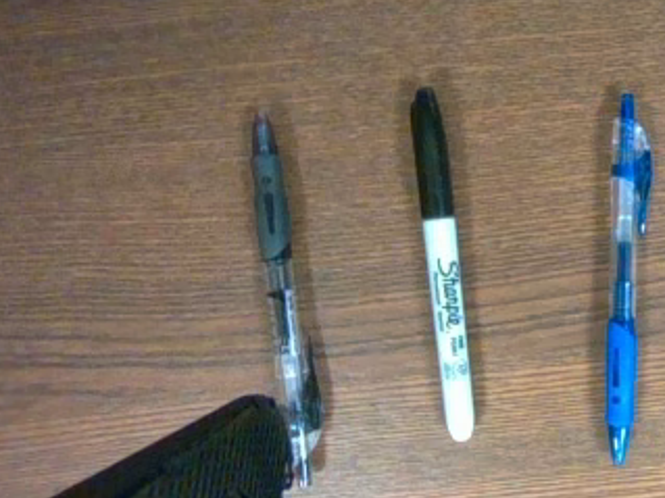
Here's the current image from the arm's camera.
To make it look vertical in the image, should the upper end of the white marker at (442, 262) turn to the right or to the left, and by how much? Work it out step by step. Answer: Ends: upper (424, 88); lower (462, 441)
Result: turn it right by 6°
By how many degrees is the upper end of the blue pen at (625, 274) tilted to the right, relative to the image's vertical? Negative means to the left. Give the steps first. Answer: Ends: upper (634, 94); lower (616, 465)
Result: 3
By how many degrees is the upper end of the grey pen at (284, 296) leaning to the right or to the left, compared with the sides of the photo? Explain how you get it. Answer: Ends: upper (257, 113); lower (313, 484)
Result: left by 9°
